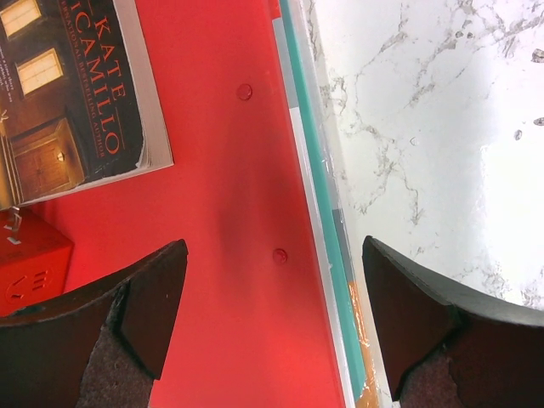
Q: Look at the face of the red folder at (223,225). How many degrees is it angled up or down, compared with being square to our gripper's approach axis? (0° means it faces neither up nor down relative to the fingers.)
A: 39 deg up
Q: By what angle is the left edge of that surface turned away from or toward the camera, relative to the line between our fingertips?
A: 24 deg away from the camera
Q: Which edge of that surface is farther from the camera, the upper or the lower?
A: the lower edge
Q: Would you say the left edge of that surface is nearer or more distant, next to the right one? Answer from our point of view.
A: more distant
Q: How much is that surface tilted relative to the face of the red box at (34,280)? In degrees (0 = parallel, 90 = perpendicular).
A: 88 deg
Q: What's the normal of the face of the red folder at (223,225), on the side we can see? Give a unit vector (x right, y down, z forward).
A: [-0.42, 0.18, -0.89]
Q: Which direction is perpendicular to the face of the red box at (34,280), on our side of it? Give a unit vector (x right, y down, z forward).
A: [0.84, 0.47, -0.26]
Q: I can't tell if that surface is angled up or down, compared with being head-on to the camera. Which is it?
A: down
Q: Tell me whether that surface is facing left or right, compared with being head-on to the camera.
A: right
